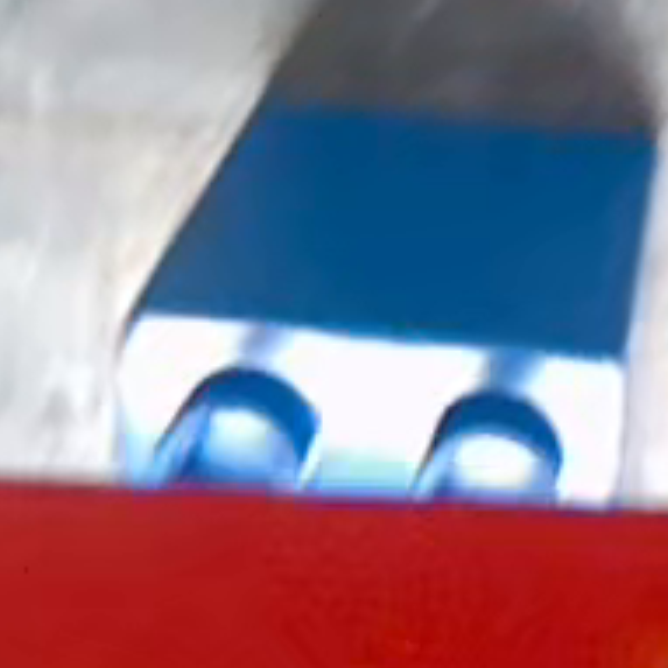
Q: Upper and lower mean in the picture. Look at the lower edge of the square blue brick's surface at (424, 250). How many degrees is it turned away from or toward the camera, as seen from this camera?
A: 66 deg toward.
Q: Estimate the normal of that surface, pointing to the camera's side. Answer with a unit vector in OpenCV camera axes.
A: x=0.04, y=-0.90, z=-0.43
